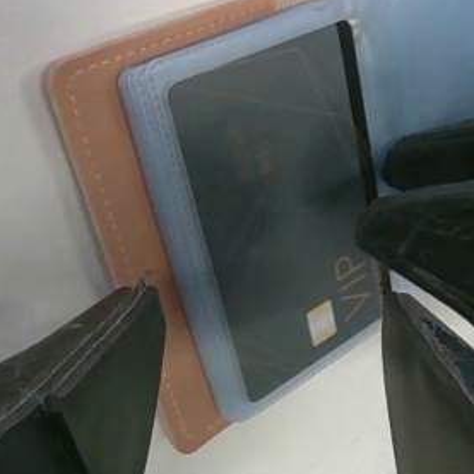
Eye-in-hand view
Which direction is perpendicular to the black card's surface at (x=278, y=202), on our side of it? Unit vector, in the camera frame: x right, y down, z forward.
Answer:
x=0.54, y=0.26, z=-0.80
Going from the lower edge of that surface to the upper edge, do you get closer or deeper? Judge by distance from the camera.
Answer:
Closer
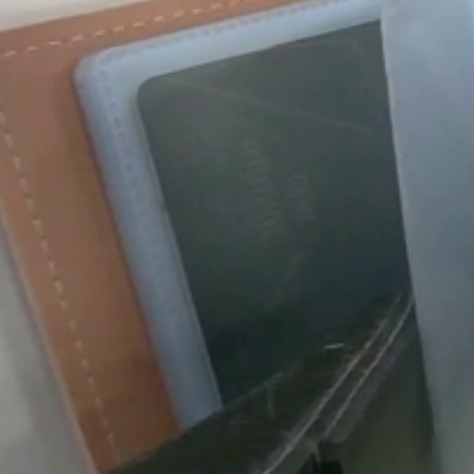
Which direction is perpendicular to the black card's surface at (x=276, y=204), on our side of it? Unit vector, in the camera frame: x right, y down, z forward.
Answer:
x=0.42, y=0.12, z=-0.90
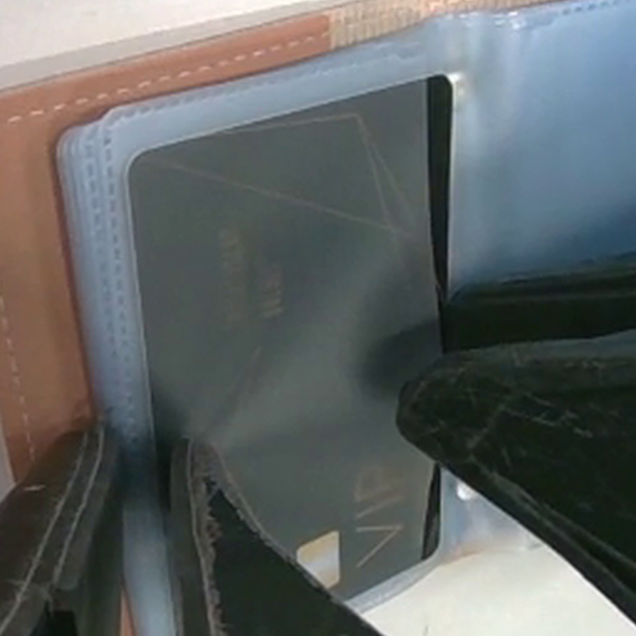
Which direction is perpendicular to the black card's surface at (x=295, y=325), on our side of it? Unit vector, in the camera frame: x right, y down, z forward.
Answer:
x=0.53, y=0.29, z=-0.79
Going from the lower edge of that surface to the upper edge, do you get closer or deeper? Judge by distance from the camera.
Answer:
Closer
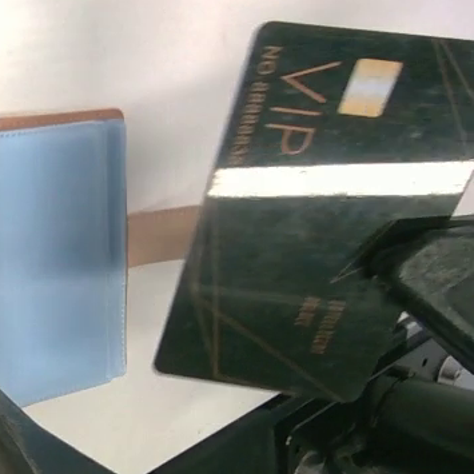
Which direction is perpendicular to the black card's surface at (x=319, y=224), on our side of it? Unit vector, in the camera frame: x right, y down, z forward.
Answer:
x=0.34, y=0.25, z=-0.91
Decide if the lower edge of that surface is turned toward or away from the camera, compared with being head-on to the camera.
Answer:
Away from the camera
